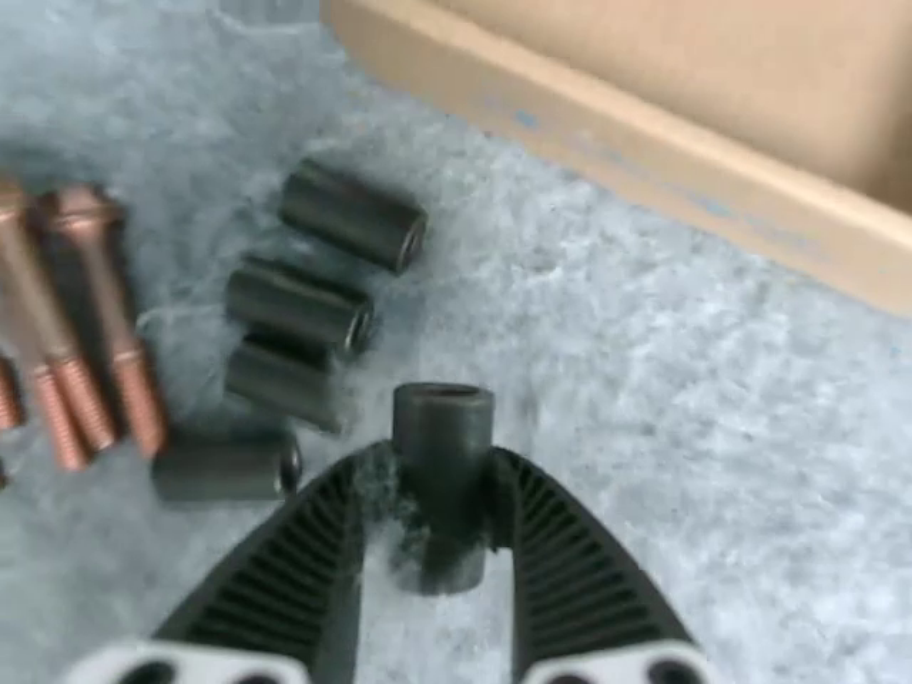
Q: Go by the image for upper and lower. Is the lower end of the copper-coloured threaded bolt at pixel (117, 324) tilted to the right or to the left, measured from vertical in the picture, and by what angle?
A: to the right by 17°
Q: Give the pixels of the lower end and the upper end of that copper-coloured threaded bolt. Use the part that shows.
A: (157, 455) and (74, 186)
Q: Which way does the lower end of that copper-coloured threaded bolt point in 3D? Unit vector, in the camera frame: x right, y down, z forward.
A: x=0.23, y=0.96, z=0.12
